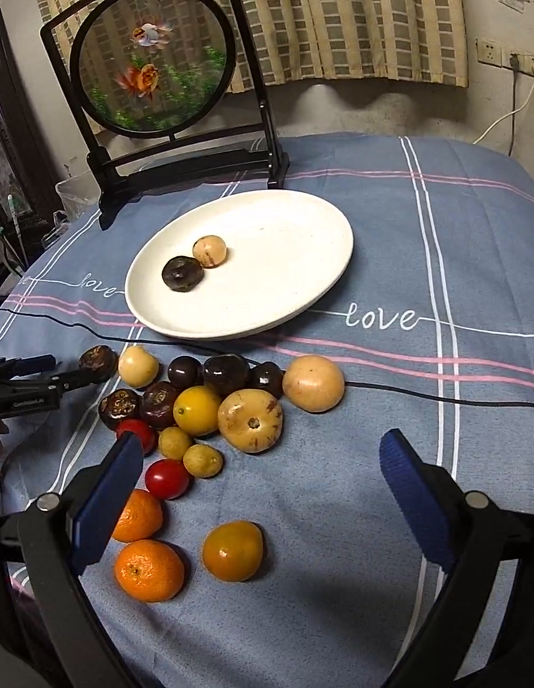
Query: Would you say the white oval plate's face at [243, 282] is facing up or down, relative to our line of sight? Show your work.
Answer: Normal (right, down, forward): x=-0.19, y=-0.60, z=-0.78
Result: Up.
